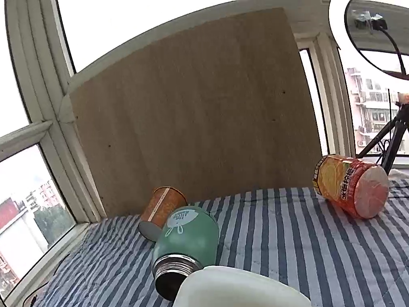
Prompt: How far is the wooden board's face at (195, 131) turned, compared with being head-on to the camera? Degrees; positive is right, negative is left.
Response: -20

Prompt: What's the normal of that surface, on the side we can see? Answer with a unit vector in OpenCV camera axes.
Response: (-0.31, 0.11, -0.94)

